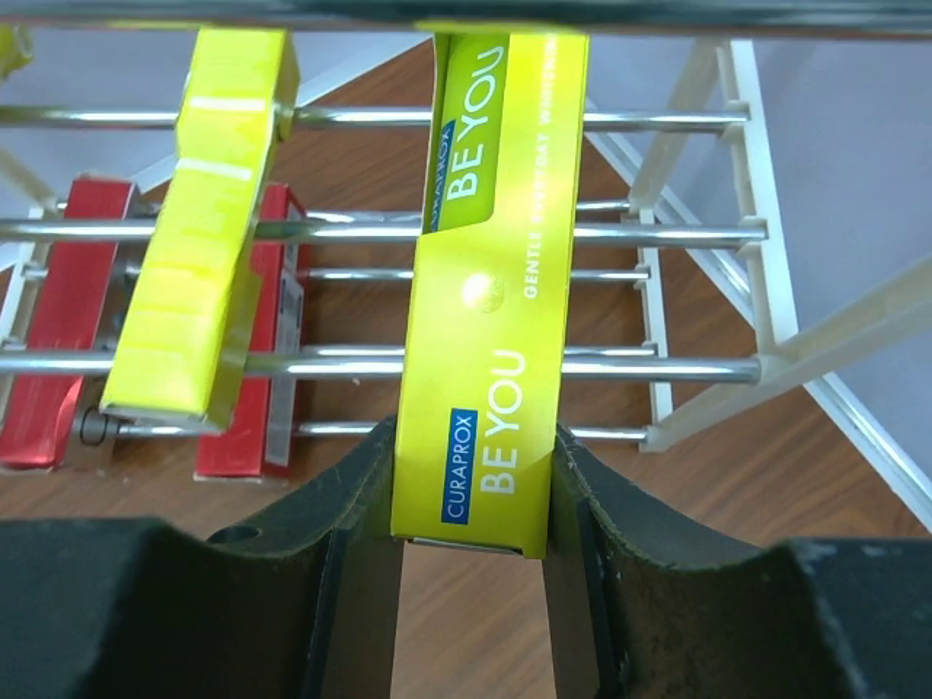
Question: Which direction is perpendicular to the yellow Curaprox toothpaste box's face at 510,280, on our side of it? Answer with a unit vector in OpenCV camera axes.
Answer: (-0.05, -0.16, -0.99)

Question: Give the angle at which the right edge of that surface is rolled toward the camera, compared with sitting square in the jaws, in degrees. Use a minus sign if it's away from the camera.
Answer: 1

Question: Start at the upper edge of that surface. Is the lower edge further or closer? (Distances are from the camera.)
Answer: closer

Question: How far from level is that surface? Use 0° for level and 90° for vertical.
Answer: 9 degrees

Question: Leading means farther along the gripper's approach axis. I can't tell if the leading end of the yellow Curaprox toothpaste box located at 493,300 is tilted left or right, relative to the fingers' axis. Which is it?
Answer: right

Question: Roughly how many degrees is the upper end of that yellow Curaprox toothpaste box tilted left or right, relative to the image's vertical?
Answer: right by 7 degrees

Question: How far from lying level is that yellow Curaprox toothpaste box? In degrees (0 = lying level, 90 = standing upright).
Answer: 8 degrees

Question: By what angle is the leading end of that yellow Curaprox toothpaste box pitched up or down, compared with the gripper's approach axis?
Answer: up by 30 degrees

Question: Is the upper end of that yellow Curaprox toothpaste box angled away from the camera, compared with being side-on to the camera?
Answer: yep

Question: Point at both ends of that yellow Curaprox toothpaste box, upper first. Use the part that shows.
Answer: 526,29 and 463,549

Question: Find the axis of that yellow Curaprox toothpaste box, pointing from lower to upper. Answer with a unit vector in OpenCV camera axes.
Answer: (0.12, -0.98, 0.17)

